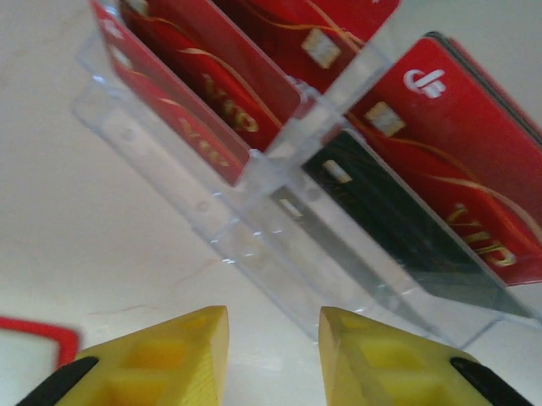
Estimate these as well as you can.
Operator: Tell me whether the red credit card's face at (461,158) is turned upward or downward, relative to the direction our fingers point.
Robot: downward
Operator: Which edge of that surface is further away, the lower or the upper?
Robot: the lower edge
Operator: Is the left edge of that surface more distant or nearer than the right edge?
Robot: more distant
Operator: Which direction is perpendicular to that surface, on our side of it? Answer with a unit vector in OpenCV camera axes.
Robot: (-0.56, 0.64, -0.53)
